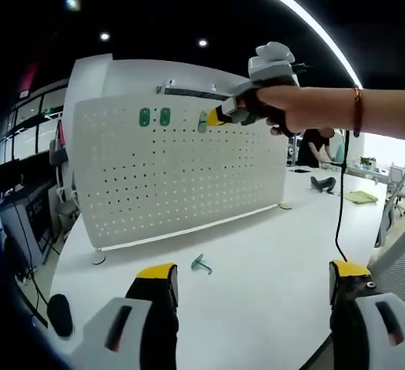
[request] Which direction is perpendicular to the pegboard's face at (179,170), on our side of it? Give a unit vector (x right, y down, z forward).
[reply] [0.41, 0.23, -0.88]
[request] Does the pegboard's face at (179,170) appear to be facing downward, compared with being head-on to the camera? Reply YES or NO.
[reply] YES
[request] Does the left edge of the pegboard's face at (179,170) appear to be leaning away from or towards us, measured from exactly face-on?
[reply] towards
